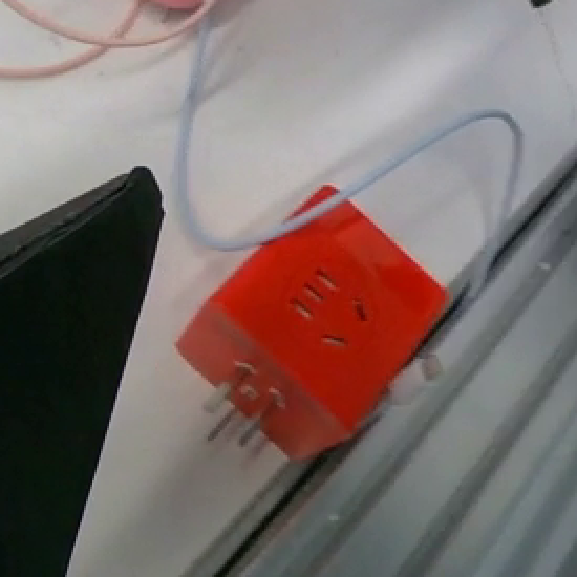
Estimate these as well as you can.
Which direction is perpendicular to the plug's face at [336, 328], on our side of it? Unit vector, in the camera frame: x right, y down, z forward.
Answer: x=0.29, y=-0.28, z=-0.91
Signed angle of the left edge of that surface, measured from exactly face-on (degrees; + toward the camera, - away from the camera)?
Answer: 20
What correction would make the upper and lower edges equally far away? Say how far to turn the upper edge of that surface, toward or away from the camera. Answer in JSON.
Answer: {"turn": "toward", "degrees": 15}
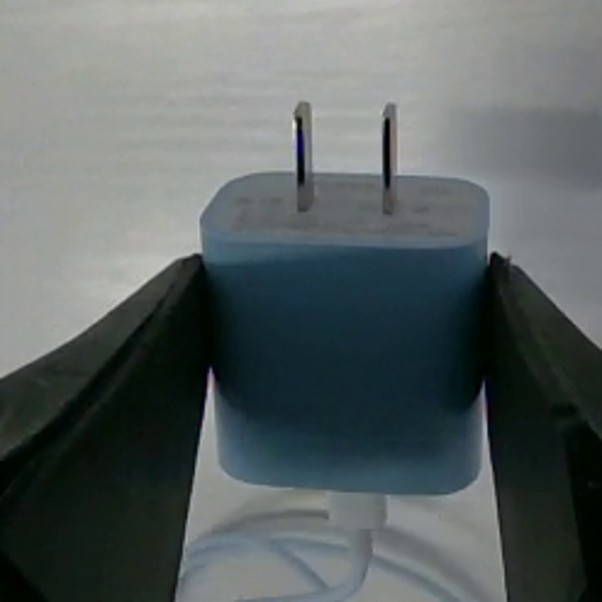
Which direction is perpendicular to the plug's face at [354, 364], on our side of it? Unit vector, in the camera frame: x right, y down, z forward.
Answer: x=-0.16, y=0.42, z=-0.90
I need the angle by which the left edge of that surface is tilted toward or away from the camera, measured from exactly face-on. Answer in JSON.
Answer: {"direction": "away", "degrees": 7}
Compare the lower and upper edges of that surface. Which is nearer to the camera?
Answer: upper
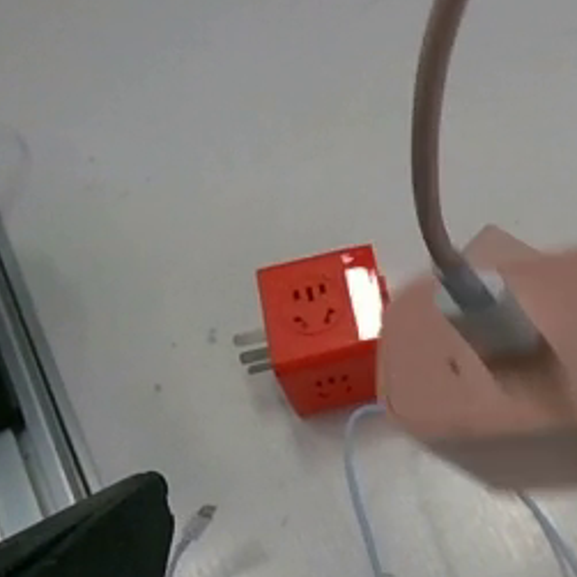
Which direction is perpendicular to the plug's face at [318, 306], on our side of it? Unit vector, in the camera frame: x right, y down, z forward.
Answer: x=-0.22, y=-0.48, z=-0.85
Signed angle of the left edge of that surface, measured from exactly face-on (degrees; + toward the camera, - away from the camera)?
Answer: -13
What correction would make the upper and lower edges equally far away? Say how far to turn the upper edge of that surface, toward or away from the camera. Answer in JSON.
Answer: {"turn": "toward", "degrees": 28}
